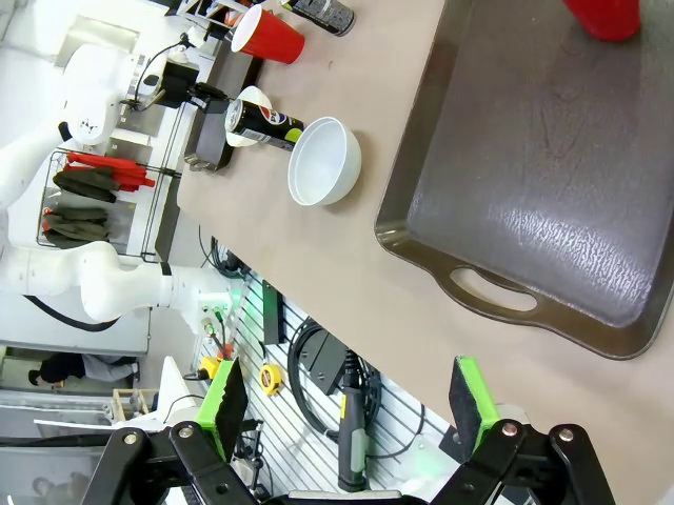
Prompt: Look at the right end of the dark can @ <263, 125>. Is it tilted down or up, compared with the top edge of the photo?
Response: down

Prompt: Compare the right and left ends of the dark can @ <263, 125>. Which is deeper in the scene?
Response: right

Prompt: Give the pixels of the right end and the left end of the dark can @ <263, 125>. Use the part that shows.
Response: <300, 138> and <227, 112>

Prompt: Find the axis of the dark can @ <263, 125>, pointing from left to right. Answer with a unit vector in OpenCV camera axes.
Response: (0.75, 0.14, 0.64)

